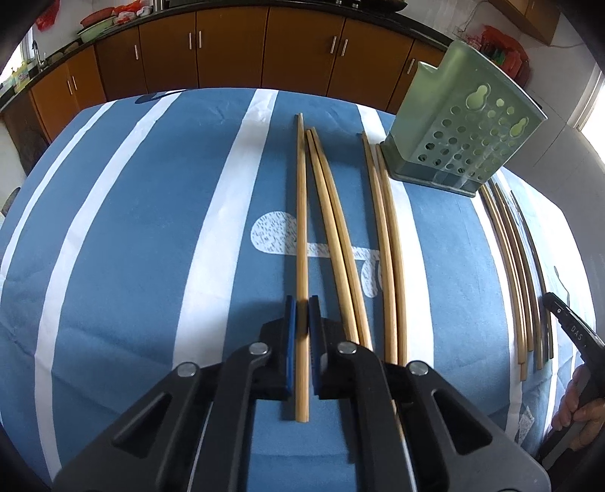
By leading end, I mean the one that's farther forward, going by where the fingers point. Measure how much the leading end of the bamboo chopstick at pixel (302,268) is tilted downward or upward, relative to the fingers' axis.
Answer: 47° upward
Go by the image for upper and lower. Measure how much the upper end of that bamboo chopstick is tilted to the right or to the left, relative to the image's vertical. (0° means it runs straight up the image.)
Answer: 0°
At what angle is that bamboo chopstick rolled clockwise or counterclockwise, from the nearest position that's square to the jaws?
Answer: 0°
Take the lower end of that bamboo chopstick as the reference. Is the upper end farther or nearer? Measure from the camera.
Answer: farther
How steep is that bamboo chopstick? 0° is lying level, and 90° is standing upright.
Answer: 0°
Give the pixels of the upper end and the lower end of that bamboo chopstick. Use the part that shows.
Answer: (300,113) and (303,422)
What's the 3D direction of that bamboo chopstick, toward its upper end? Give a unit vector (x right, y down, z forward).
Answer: [-0.01, -0.88, 0.47]
